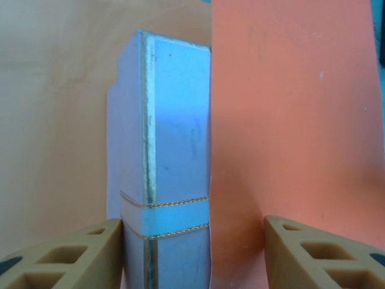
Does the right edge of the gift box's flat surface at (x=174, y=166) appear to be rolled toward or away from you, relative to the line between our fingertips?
away
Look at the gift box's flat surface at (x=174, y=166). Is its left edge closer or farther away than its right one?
closer
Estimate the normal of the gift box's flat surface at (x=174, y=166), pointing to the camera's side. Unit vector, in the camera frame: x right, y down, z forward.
[0.47, 0.00, -0.88]
